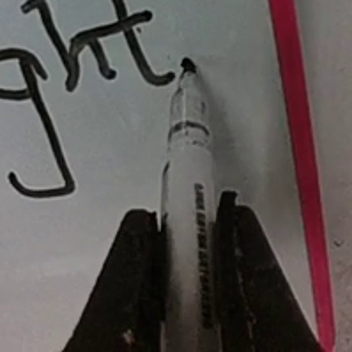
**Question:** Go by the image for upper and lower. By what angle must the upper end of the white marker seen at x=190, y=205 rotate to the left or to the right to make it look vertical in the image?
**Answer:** turn it left by 1°

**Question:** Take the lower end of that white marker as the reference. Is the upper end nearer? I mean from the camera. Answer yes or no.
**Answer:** no

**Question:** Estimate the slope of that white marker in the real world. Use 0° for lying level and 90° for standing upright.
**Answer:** 31°

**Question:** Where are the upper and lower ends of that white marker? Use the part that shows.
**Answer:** x=192, y=59 and x=188, y=351

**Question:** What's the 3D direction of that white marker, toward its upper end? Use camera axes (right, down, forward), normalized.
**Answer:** [0.03, -0.57, 0.82]

